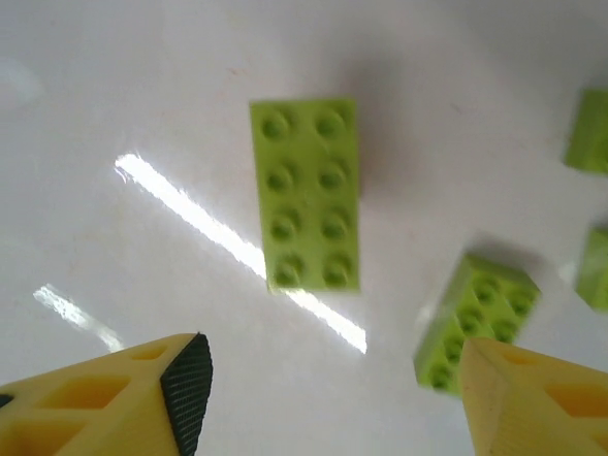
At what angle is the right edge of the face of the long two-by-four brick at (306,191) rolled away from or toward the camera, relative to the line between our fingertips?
0 deg
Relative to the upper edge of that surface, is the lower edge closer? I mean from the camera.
nope
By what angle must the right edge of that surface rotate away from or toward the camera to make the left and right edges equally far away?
turn it away from the camera by 4 deg
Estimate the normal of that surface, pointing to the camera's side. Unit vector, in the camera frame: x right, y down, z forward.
(-0.07, 0.30, -0.95)
